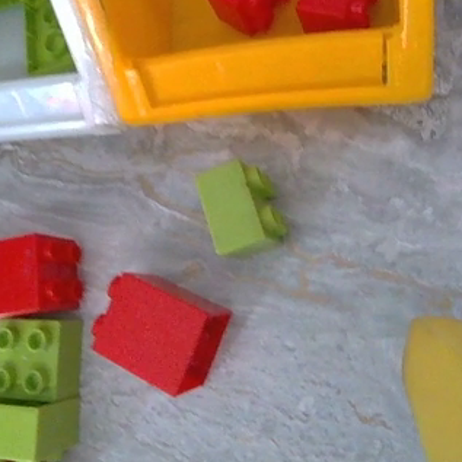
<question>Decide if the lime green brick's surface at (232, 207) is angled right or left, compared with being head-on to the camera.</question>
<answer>left</answer>
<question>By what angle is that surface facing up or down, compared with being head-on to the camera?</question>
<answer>up by 7 degrees</answer>
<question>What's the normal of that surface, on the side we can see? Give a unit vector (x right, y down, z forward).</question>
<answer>(-0.30, -0.09, -0.95)</answer>
